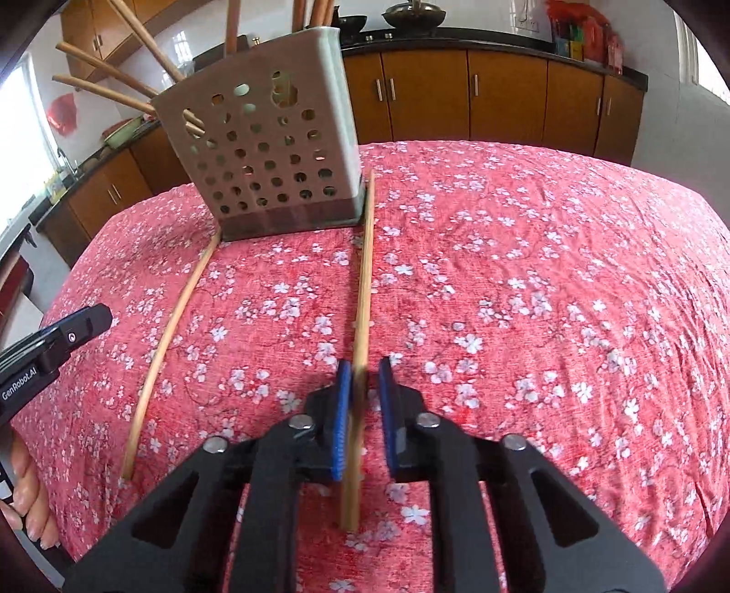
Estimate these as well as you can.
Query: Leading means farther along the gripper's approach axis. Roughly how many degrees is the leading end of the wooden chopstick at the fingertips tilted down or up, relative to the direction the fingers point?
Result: Up by 37°.
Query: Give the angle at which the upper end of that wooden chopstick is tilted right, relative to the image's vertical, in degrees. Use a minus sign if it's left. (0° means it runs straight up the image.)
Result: 4
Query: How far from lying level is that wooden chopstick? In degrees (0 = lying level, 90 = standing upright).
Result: 0°.
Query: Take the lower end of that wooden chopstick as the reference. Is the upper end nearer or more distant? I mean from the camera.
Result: More distant.
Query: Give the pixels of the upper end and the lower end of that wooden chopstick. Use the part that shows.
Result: (372,170) and (349,531)
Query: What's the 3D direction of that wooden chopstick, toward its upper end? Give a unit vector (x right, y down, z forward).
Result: [0.05, -0.79, 0.62]
